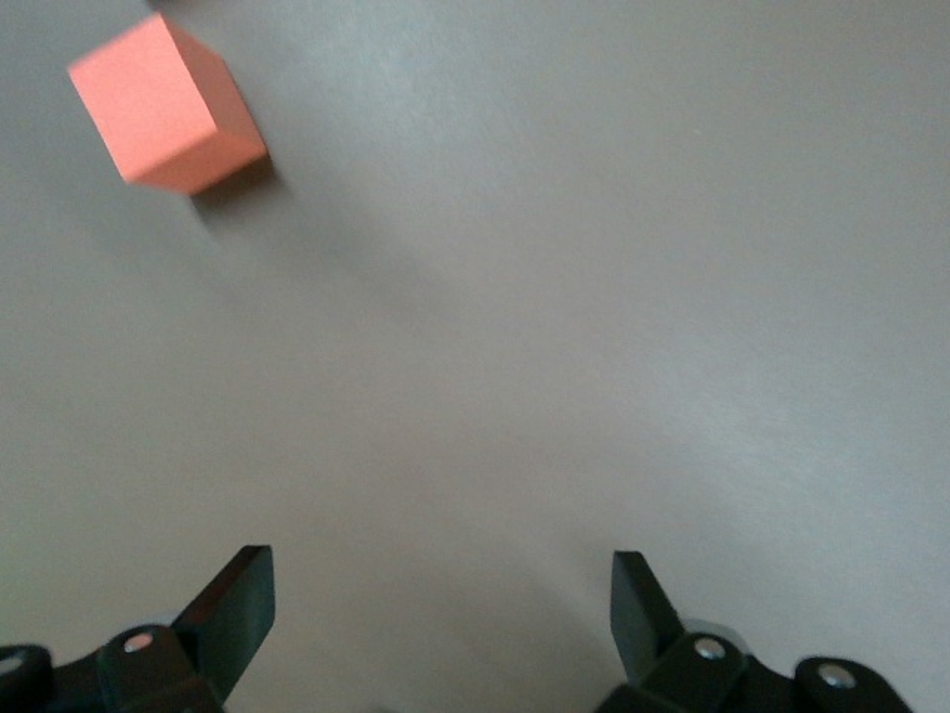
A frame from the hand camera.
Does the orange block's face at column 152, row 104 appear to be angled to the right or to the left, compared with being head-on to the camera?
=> left
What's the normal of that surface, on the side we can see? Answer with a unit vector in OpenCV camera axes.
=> [-0.08, 0.14, -0.99]
